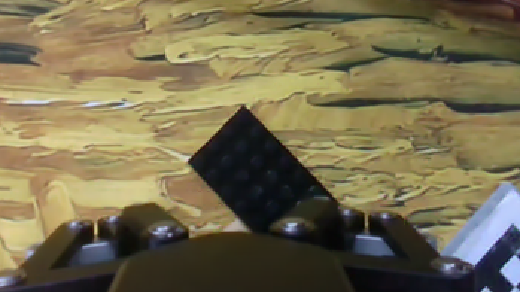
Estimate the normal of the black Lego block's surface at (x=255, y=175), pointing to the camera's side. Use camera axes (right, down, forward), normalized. x=0.09, y=-0.04, z=-1.00
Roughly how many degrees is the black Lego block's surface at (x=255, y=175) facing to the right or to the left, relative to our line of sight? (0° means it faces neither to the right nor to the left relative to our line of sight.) To the right by 5°.
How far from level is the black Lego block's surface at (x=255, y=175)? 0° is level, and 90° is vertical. 1°.
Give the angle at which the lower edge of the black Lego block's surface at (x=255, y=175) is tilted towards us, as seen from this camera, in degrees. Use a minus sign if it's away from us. 0
